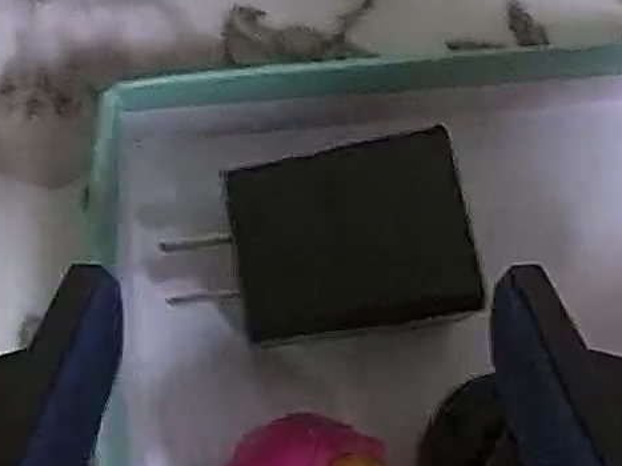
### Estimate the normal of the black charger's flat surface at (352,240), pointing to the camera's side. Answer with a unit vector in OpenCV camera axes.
[-0.02, -0.20, -0.98]

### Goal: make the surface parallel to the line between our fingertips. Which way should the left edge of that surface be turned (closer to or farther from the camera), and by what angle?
Turn it 3 degrees closer to the camera.

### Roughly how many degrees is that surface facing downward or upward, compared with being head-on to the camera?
11 degrees up.

